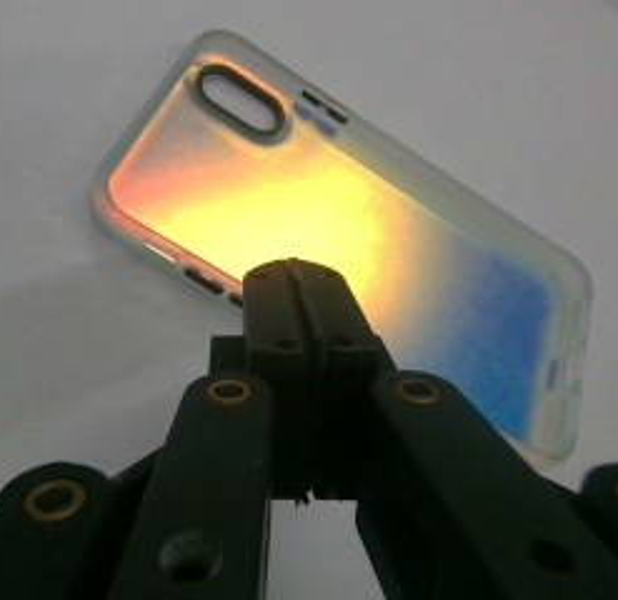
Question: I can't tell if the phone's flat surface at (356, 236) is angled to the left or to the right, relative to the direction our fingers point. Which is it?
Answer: To the right

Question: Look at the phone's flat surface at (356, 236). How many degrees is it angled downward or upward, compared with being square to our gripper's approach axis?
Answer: 38 deg upward

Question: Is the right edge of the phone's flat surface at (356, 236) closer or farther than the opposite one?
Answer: Farther

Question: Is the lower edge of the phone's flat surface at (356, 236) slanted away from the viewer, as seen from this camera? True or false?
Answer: False

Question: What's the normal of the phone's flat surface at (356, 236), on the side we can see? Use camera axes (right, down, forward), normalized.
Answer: [0.42, -0.33, -0.84]

